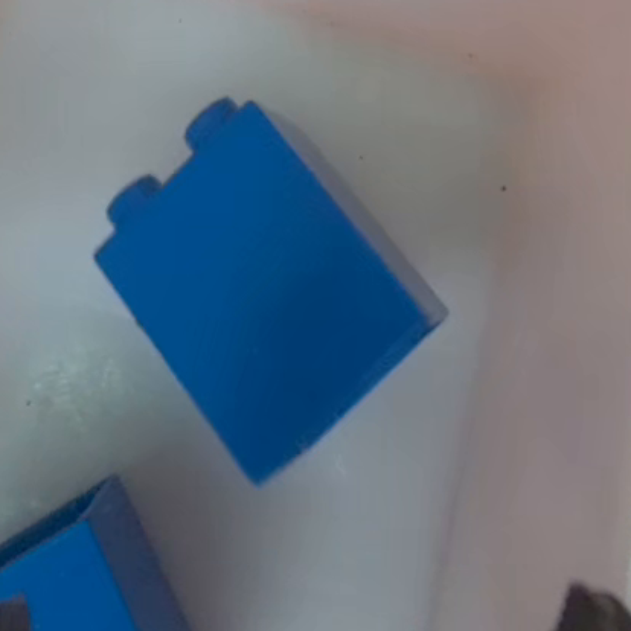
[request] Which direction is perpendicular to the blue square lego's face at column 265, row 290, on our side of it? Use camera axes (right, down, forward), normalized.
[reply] [0.00, 0.02, -1.00]
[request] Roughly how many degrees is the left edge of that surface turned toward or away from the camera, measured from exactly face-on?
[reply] 3° away.
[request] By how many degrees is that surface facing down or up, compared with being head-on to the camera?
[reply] 0°.
